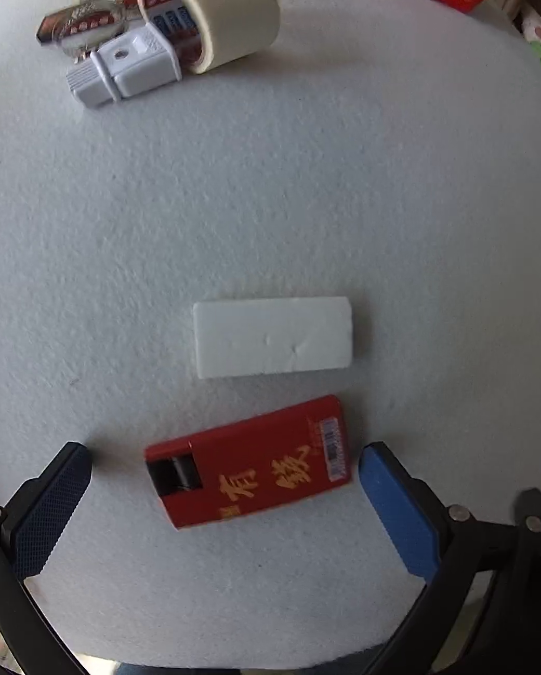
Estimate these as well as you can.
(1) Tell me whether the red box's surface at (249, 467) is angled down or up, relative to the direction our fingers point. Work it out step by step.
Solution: Normal (right, down, forward): [0.16, 0.05, -0.98]
Fingers: [-0.15, -0.21, 0.97]
Result: up
